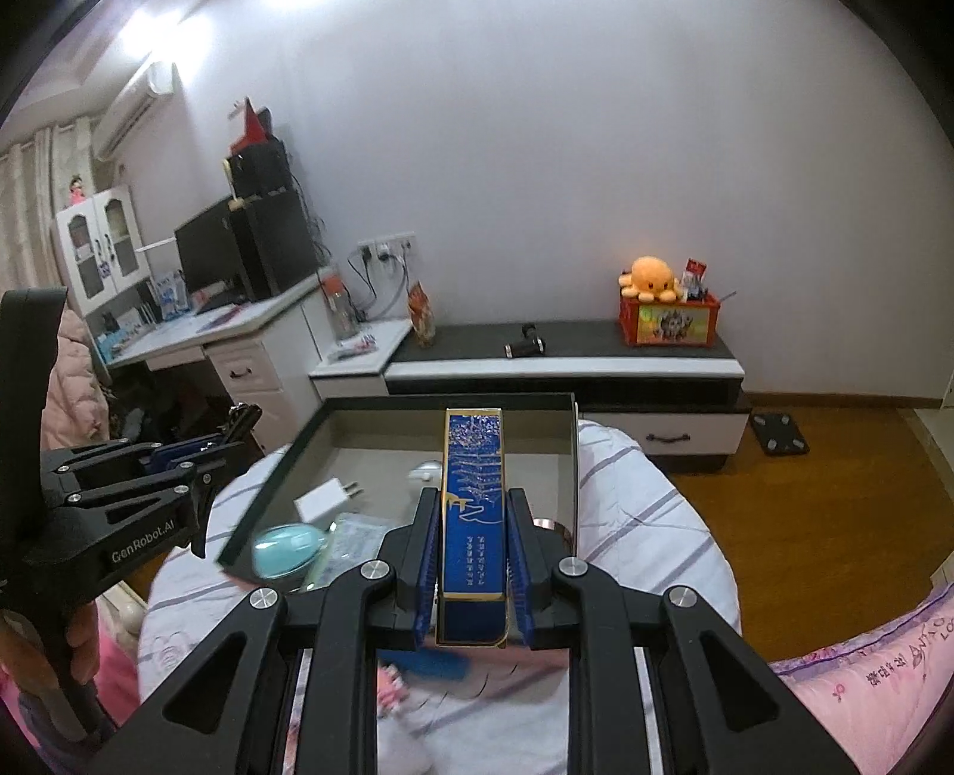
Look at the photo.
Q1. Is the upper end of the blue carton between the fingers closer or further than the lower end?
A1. Further

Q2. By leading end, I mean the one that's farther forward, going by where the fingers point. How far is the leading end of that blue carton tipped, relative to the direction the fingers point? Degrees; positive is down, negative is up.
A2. -38

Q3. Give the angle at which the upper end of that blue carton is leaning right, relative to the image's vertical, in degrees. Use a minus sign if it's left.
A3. 1

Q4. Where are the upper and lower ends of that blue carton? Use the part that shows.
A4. (474, 408) and (472, 645)

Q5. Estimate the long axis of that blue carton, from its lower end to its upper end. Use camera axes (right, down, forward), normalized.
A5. (0.00, -0.77, 0.64)

